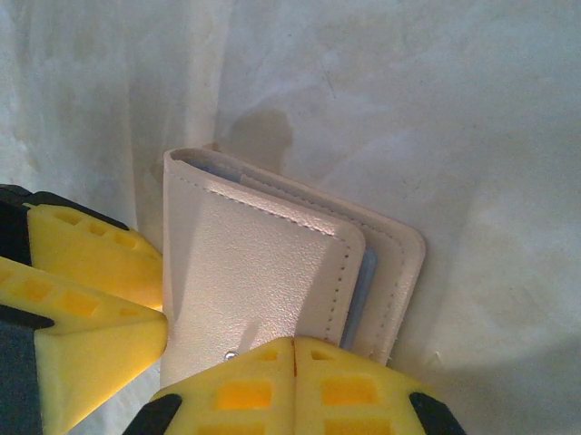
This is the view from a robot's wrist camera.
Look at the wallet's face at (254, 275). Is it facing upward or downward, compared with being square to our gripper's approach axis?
upward
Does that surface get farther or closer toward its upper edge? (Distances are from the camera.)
closer
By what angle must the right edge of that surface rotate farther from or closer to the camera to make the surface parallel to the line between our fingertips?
turn it 32 degrees farther from the camera
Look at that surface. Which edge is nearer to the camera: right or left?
the right edge
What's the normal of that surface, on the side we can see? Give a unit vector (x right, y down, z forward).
x=-0.53, y=0.21, z=-0.82
